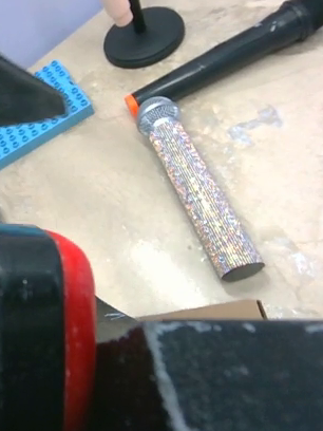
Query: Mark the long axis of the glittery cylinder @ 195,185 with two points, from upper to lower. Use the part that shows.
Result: 147,100 and 246,276
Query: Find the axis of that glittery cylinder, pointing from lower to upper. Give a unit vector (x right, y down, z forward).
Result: x=-0.35, y=-0.81, z=0.46
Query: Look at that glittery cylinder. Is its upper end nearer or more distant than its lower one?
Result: more distant
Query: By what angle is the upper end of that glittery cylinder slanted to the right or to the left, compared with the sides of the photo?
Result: 29° left
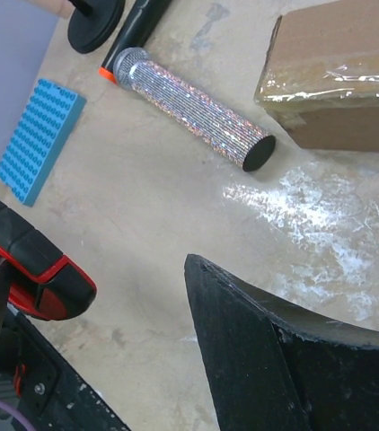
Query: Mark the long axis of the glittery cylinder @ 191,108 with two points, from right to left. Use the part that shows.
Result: 267,159 and 117,58
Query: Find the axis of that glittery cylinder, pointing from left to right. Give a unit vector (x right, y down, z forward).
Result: x=0.62, y=0.62, z=-0.49
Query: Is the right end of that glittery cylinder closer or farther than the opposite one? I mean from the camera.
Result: closer
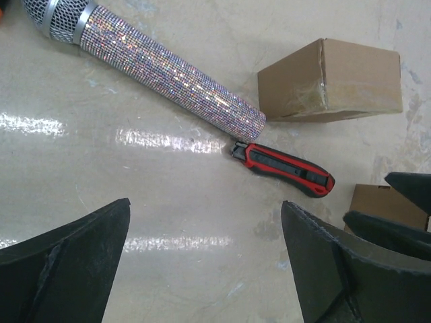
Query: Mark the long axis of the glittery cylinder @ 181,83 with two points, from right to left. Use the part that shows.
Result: 260,132 and 86,23
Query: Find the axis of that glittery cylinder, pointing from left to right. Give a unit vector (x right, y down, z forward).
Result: x=0.82, y=0.43, z=0.38
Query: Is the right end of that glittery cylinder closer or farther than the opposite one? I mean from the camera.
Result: farther
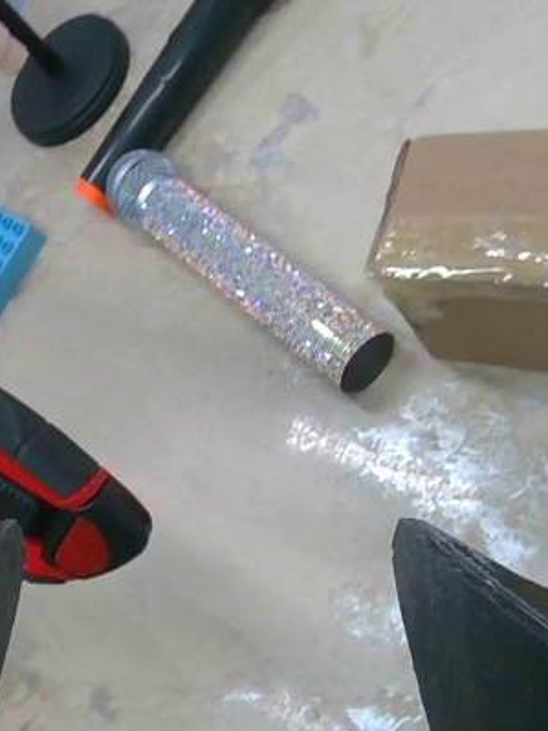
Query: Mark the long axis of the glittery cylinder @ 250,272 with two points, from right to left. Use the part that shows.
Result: 381,371 and 112,169
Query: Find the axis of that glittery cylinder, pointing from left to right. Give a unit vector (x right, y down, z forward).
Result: x=0.65, y=0.54, z=-0.54
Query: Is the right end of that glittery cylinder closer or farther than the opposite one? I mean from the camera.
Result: closer
